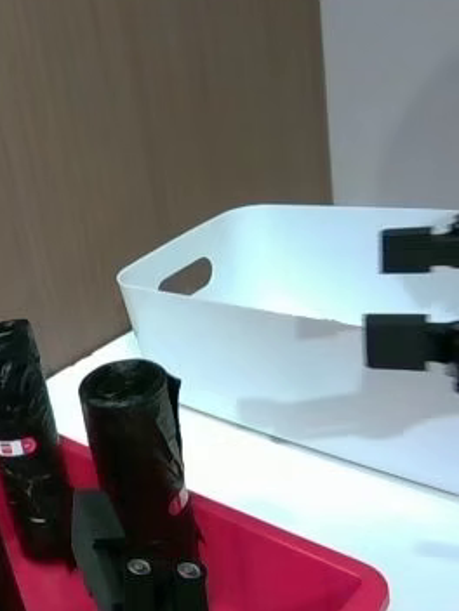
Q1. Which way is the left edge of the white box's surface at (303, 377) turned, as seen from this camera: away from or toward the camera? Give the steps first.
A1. Normal (right, down, forward): [-0.57, 0.48, -0.67]
Result: away

